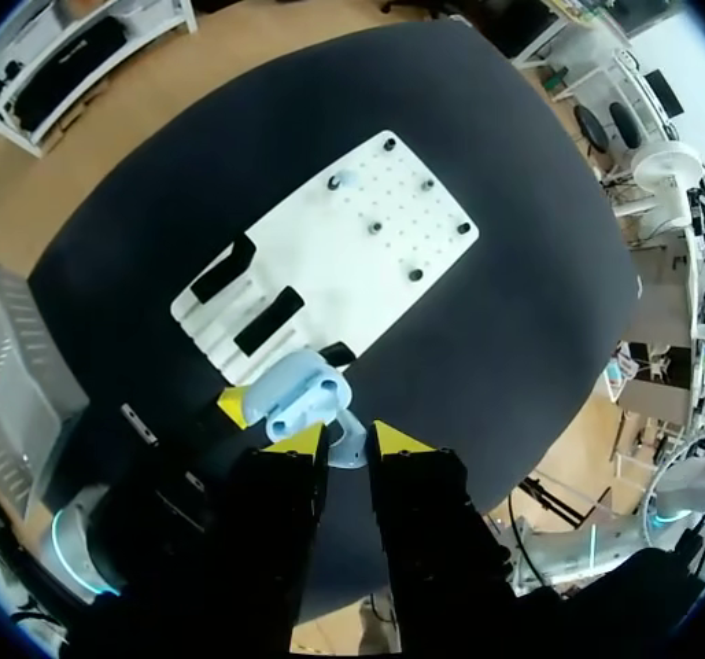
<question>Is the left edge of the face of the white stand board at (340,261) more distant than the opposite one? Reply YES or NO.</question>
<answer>NO</answer>
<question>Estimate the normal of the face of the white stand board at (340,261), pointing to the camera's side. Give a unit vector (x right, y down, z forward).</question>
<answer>[0.19, 0.05, -0.98]</answer>
